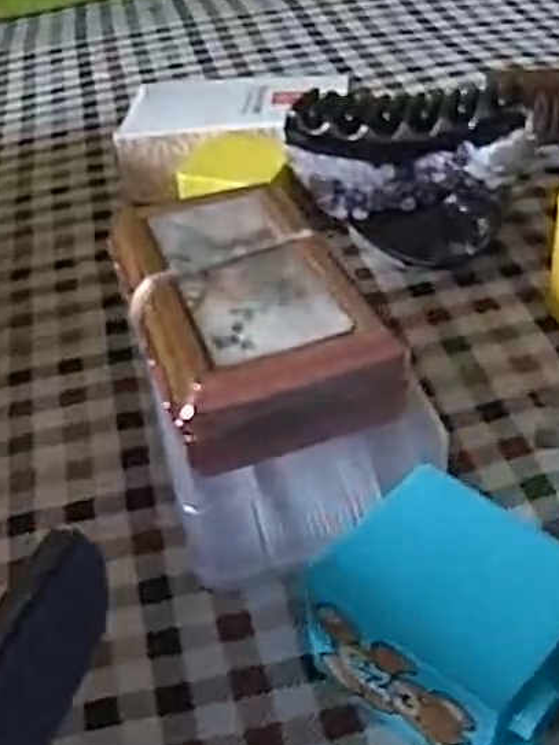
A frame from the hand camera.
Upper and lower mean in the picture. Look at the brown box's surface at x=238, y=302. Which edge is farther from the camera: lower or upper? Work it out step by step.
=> Normal (right, down, forward): (-0.08, -0.76, -0.64)
Result: upper
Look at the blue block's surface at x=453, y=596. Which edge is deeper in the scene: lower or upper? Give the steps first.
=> Normal (right, down, forward): (-0.10, -0.73, -0.68)
Result: upper
